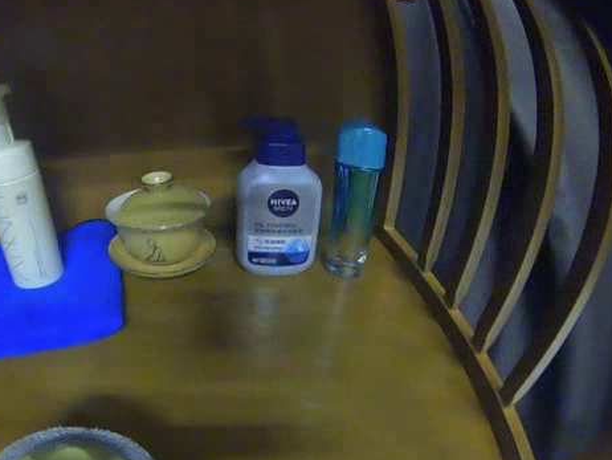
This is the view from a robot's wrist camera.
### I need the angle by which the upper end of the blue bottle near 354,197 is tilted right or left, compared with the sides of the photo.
9 deg right.

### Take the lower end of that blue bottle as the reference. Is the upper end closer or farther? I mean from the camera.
Closer.

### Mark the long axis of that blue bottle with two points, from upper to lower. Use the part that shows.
363,119 and 338,275

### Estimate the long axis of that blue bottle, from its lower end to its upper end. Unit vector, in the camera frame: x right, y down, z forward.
x=0.14, y=-0.86, z=-0.49

